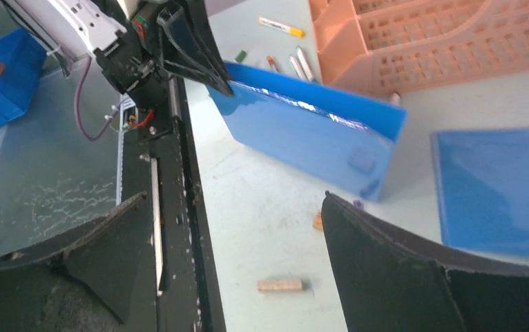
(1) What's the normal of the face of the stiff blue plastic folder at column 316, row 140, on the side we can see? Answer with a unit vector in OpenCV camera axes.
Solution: [-0.49, 0.82, -0.30]
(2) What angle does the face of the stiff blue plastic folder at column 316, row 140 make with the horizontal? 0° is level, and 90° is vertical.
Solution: 87 degrees.
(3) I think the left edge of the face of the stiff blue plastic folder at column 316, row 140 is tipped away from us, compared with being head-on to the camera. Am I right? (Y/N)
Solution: Y
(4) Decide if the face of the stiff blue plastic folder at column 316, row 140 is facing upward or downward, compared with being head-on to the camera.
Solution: Downward.
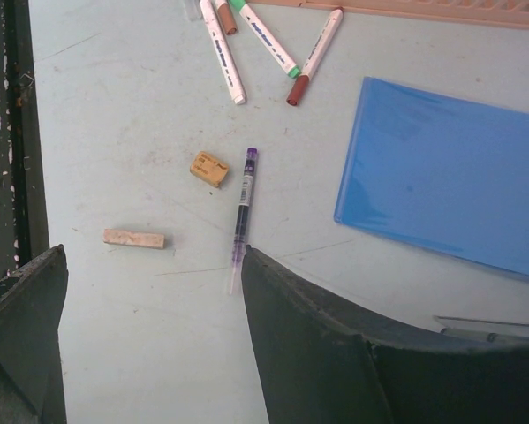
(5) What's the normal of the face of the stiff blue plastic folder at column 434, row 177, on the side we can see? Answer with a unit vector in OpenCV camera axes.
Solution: [0.23, -0.21, -0.95]
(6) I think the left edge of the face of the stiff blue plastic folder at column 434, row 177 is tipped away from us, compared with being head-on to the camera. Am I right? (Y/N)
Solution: N
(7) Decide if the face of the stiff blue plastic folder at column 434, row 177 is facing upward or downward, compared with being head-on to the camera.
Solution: Upward.
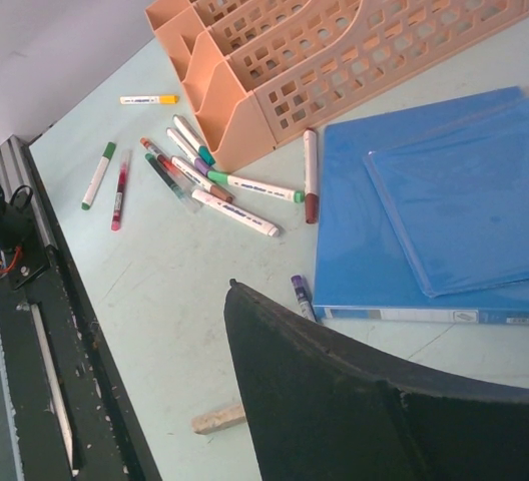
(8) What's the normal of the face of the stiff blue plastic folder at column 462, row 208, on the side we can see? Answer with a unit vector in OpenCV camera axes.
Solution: [-0.30, -0.55, -0.78]
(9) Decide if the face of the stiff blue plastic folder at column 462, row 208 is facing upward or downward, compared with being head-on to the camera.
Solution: Upward.
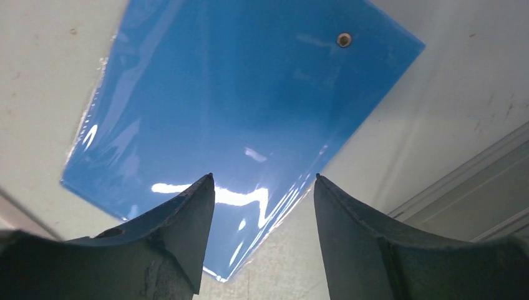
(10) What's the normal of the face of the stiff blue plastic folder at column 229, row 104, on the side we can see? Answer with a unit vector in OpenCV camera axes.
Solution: [-0.09, 0.31, -0.94]
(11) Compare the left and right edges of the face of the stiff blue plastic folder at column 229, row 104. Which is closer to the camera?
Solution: The right edge.
